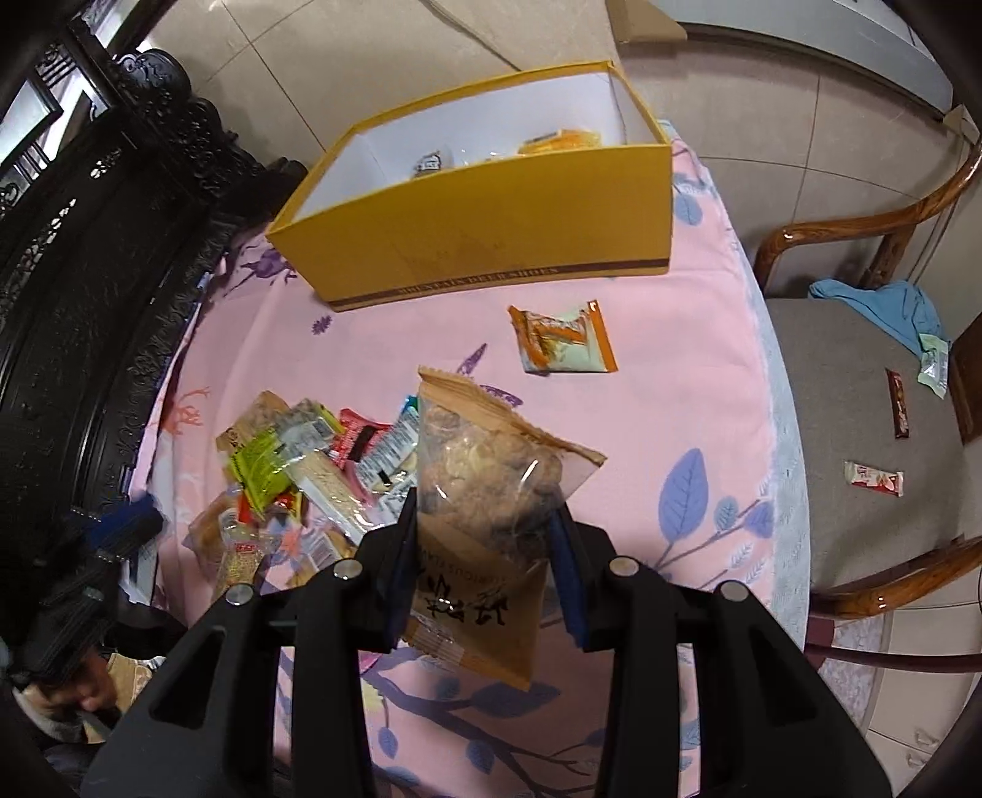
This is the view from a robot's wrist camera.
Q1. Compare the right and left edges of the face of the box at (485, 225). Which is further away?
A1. Left

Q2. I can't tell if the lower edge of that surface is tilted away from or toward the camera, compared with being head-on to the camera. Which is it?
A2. Away

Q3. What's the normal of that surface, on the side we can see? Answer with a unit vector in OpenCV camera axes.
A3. (-0.10, 0.91, -0.39)

